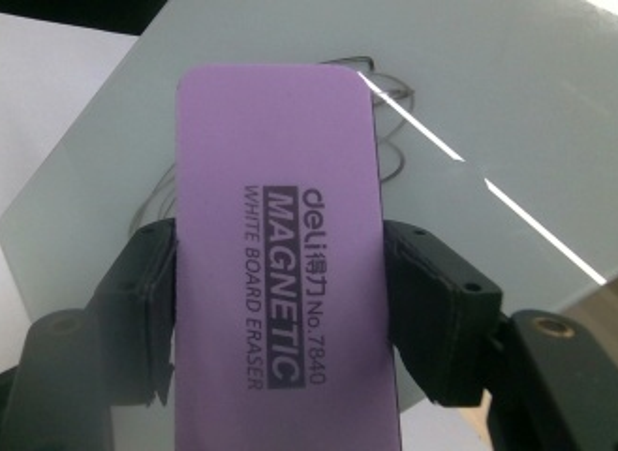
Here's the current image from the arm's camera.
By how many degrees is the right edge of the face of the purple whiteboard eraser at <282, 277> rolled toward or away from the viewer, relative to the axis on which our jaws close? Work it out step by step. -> Normal (right, down, forward): (0.17, -0.15, -0.97)
Line between the fingertips: (0.99, 0.01, 0.17)
Result: 0 deg
